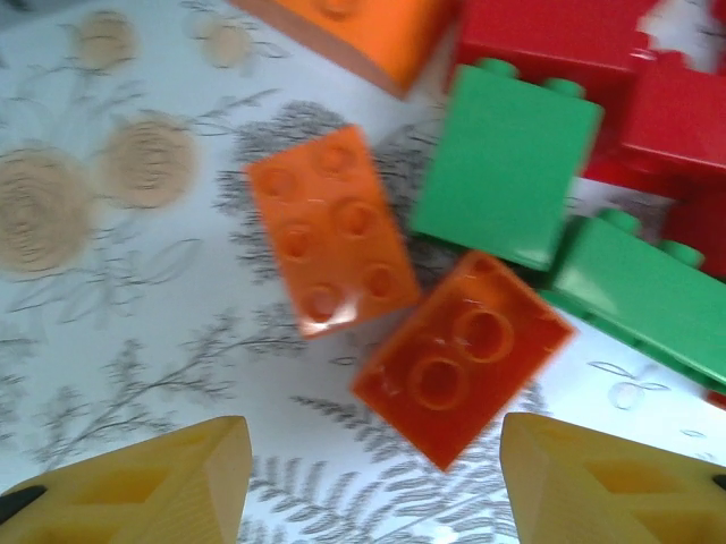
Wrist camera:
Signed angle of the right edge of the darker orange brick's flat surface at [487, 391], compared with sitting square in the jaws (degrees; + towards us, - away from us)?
4

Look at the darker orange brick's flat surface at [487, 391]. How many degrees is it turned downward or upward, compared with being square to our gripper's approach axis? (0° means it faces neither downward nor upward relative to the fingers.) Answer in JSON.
{"direction": "up", "degrees": 24}

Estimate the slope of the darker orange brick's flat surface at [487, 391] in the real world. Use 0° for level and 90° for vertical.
1 degree

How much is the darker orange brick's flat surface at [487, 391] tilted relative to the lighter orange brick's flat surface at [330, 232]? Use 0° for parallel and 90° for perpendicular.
2 degrees

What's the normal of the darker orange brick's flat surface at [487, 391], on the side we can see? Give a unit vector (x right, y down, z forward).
x=-0.09, y=0.03, z=-1.00

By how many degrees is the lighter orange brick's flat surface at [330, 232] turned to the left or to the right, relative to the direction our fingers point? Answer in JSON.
{"direction": "left", "degrees": 4}

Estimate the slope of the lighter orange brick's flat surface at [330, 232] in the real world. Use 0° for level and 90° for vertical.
1 degree

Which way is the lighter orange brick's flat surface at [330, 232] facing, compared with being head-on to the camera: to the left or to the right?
left

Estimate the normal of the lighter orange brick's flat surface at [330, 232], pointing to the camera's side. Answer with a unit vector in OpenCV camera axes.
x=-0.08, y=0.00, z=-1.00

